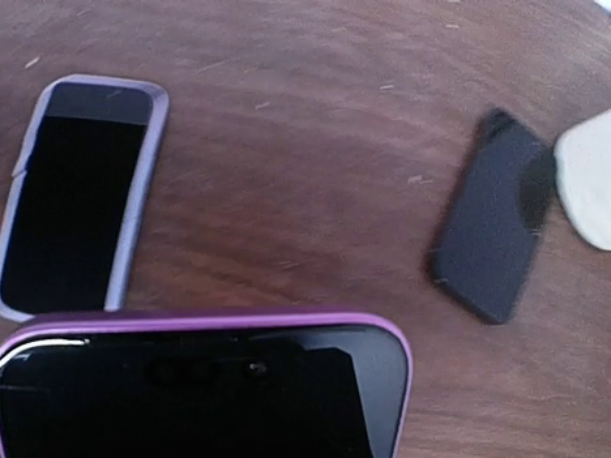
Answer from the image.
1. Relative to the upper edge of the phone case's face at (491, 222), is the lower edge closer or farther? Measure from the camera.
Closer
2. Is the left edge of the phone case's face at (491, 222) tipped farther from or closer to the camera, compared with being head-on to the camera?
Closer to the camera
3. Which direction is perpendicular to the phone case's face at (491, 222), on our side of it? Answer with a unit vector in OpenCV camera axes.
x=0.22, y=-0.24, z=-0.94
